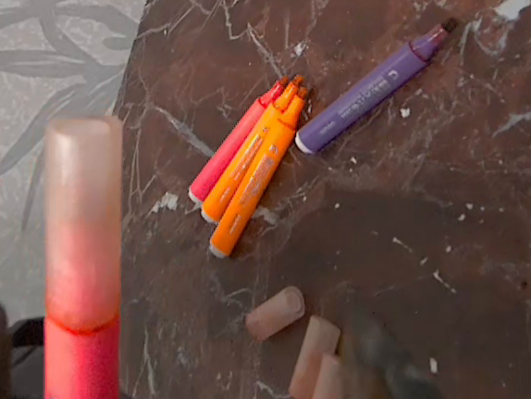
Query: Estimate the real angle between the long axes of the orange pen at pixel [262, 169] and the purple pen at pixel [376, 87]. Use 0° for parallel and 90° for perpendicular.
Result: 31 deg
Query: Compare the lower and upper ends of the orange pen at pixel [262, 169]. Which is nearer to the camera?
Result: the upper end
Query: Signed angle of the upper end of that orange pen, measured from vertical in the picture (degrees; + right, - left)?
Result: 28
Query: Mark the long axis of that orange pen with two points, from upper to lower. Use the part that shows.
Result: [306, 88] and [216, 255]
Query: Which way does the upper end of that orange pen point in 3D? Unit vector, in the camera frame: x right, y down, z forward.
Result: x=0.51, y=-0.81, z=-0.28
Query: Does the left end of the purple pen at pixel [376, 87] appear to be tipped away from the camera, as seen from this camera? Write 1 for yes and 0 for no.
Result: 1
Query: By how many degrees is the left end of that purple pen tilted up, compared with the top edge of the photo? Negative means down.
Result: -39
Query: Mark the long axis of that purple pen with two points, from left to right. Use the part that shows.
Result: [299, 149] and [457, 22]
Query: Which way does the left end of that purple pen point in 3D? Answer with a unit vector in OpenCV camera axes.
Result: x=-0.63, y=0.44, z=0.64
